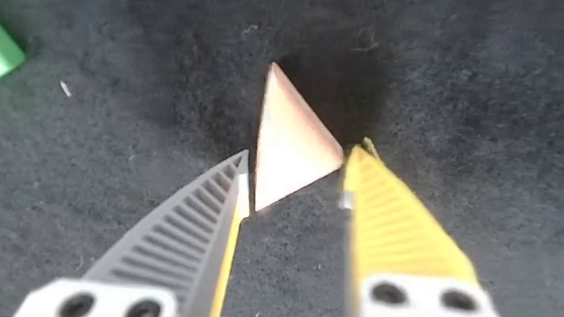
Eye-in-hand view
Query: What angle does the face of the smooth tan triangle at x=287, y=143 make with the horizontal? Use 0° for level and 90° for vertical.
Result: 7°.
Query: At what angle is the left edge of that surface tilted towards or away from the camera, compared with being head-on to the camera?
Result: 6° away.
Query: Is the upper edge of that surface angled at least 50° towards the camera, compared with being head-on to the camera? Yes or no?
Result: No.
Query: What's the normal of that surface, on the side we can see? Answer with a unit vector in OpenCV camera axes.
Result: (-0.11, 0.46, -0.88)
